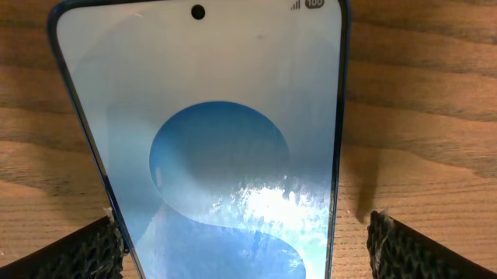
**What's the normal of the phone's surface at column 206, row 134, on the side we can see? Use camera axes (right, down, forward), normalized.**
(0.05, 0.38, -0.92)

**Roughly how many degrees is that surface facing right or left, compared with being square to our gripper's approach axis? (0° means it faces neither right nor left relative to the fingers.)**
4 deg right

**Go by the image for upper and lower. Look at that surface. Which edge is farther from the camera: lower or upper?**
Lower

